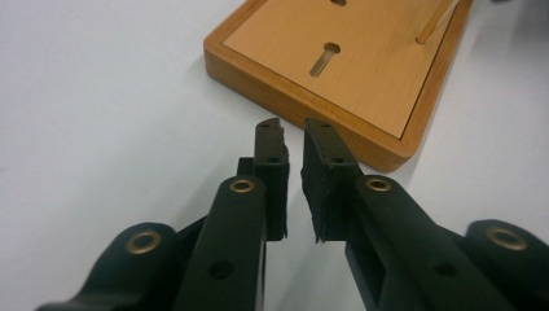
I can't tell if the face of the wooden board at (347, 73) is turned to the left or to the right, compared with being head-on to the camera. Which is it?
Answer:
to the right
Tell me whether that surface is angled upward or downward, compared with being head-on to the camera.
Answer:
upward
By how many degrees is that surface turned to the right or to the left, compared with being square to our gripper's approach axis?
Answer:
to the right by 10 degrees
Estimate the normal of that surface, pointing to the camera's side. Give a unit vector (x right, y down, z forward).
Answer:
[0.12, -0.46, -0.88]
